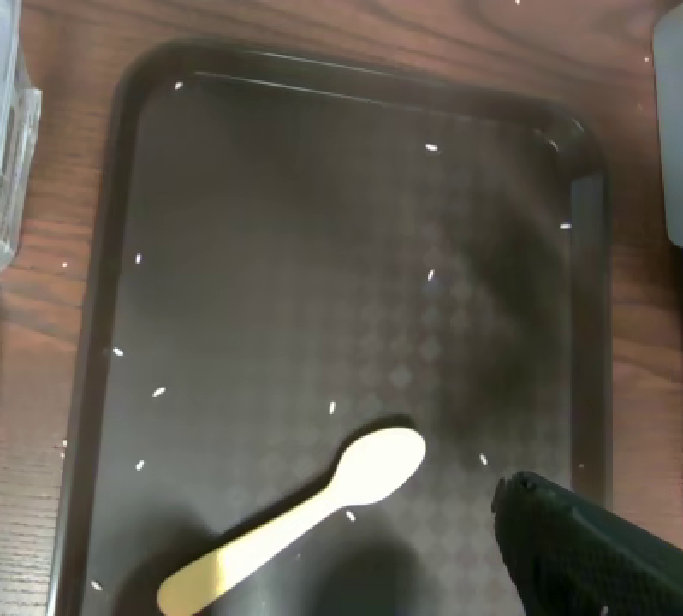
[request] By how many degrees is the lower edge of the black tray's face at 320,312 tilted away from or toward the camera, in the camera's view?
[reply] 8 deg toward.
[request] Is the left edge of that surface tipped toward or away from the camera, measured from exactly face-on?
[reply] Toward.
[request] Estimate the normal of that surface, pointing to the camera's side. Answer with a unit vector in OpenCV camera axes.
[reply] [0.33, -0.13, -0.93]
